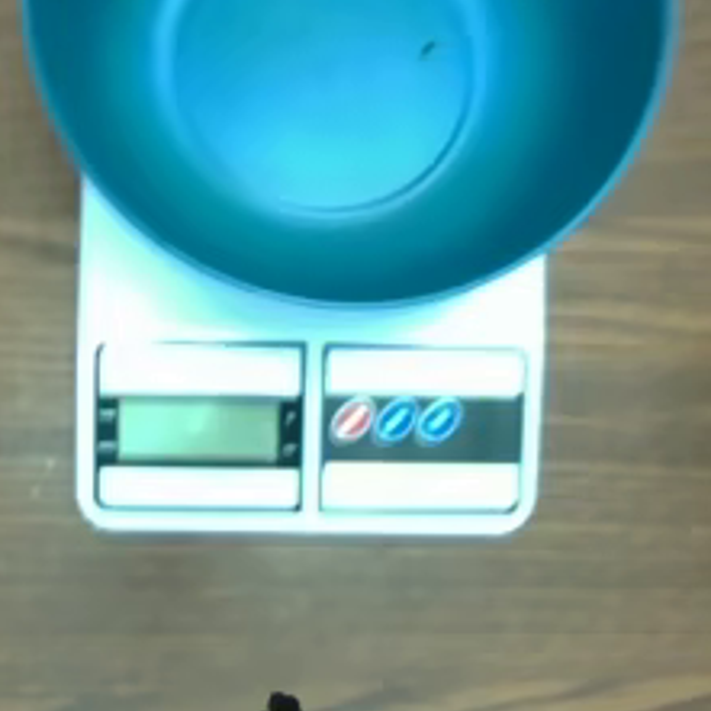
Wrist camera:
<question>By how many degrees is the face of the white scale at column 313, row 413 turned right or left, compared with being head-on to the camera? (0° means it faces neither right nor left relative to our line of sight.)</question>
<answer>5° right.</answer>
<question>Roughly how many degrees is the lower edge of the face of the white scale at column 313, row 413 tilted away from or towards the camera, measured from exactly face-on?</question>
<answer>5° away from the camera.</answer>
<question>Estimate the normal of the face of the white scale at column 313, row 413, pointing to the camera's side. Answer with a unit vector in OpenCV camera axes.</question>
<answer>(0.13, 0.03, -0.99)</answer>
